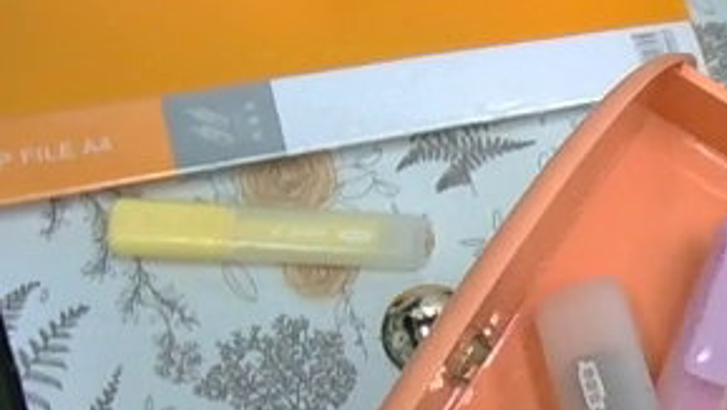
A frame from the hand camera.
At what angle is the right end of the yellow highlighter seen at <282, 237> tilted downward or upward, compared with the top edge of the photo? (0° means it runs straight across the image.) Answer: 2° down
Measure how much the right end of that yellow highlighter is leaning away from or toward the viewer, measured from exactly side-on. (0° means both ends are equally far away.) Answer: 8° toward
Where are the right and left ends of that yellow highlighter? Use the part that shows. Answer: <433, 243> and <109, 230>
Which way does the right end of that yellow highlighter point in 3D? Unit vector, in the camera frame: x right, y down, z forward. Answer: x=1.00, y=0.03, z=-0.06
